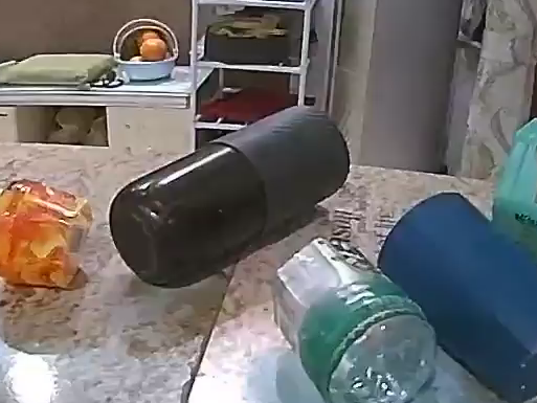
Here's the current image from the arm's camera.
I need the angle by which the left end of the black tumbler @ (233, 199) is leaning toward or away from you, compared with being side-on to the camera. 35 degrees toward.
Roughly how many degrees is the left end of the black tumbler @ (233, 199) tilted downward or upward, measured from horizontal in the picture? 28 degrees down.
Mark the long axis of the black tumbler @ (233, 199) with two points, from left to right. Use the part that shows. (123, 260) and (344, 140)
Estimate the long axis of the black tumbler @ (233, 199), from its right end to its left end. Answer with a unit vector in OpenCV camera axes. (-0.71, 0.40, -0.59)
